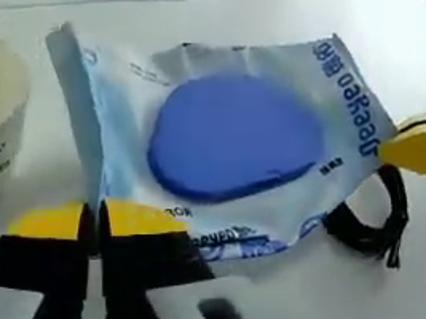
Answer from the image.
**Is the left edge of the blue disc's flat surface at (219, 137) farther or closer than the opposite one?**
Closer.

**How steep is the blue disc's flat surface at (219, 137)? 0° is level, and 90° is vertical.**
6°.

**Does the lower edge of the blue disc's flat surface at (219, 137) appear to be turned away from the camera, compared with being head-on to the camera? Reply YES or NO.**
NO

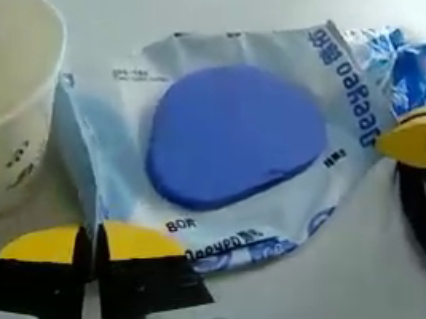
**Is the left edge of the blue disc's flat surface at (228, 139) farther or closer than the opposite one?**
Closer.

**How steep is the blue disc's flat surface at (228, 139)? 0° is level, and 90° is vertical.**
2°.

